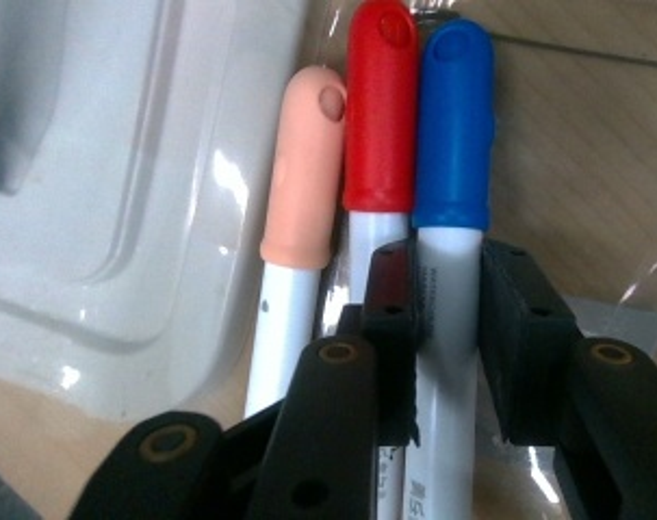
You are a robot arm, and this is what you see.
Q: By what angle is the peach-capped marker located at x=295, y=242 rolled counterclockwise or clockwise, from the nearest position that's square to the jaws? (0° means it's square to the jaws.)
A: 10° clockwise
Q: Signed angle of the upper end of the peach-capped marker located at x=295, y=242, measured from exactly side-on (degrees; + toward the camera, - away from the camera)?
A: 7
